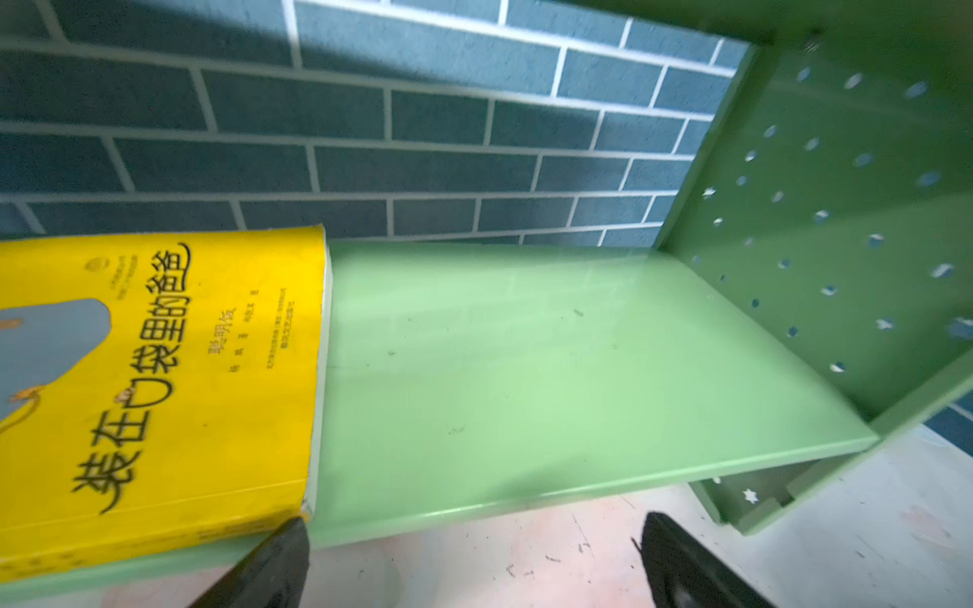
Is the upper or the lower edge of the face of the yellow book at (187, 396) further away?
Upper.
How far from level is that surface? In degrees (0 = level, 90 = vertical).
8 degrees.
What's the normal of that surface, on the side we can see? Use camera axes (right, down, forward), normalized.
x=0.14, y=-0.74, z=-0.65
